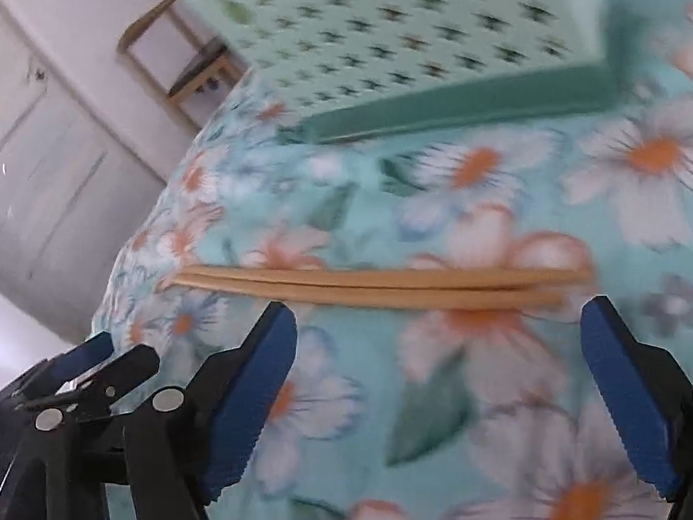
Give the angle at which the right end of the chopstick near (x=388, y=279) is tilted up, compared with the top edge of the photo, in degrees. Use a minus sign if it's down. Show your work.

Ends: right (x=593, y=276); left (x=184, y=270)
Result: -1

